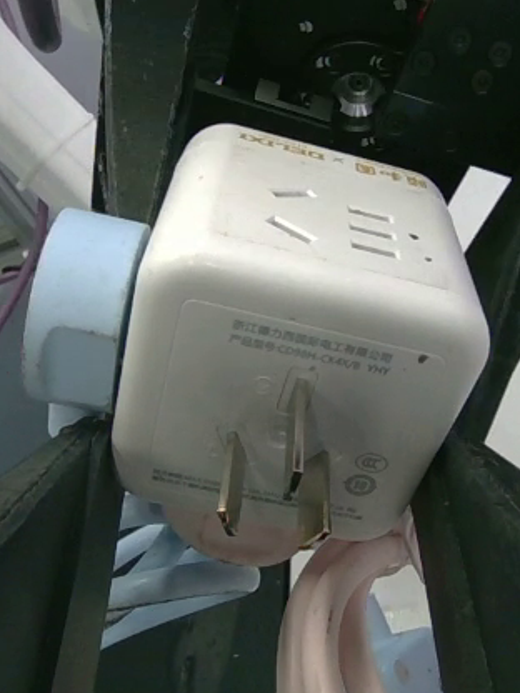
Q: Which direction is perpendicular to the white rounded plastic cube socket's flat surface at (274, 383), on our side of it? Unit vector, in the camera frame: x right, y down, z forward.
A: [-0.04, 0.57, -0.82]
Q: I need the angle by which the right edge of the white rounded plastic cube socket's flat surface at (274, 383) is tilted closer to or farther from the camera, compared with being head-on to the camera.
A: Closer by 2 deg
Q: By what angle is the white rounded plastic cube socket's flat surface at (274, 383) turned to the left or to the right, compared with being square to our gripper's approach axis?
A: Left by 1 deg
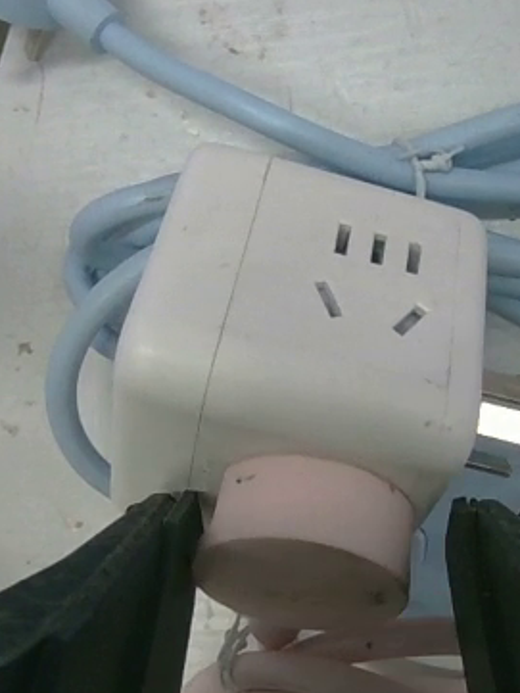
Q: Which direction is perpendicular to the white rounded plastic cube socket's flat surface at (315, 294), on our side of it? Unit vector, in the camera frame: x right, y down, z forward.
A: [0.12, -0.58, -0.80]
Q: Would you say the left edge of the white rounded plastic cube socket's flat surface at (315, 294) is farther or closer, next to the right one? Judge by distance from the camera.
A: Closer
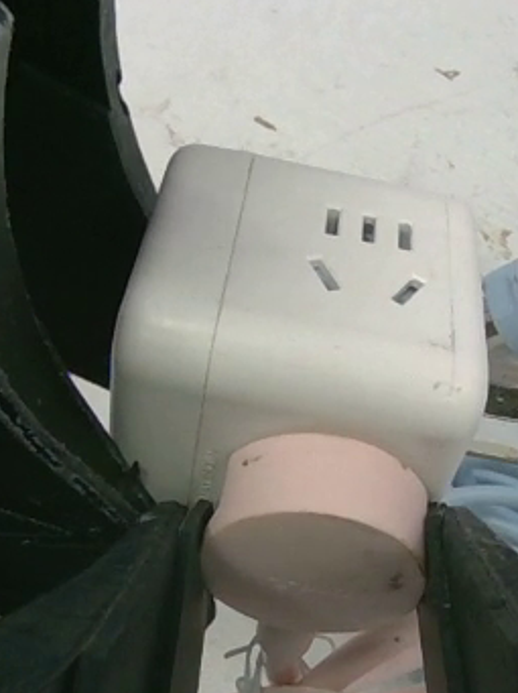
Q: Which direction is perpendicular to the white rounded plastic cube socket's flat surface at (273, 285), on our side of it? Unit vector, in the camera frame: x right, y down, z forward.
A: [0.11, -0.68, -0.72]
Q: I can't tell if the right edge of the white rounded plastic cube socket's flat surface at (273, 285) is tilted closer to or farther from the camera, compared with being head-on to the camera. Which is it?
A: Farther
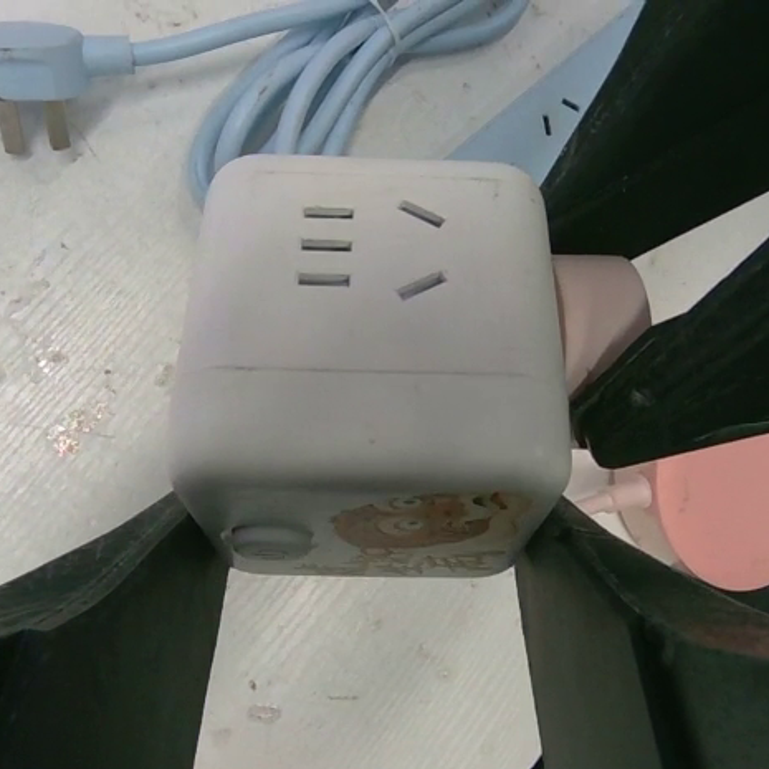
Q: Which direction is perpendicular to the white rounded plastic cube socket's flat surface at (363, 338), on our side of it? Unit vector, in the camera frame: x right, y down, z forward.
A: [0.03, -0.35, -0.94]
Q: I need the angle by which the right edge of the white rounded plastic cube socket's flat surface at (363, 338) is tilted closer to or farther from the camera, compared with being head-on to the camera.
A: 0 deg
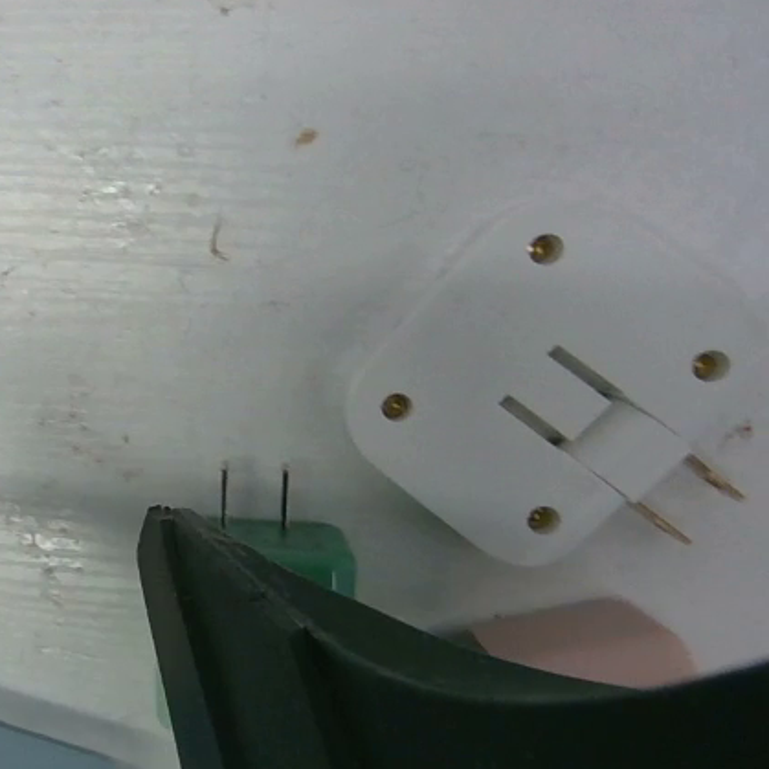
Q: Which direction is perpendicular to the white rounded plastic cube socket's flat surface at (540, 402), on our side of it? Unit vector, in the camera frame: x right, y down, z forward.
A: [0.18, 0.11, -0.98]
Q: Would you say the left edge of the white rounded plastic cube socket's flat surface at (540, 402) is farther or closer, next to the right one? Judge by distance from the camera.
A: Closer
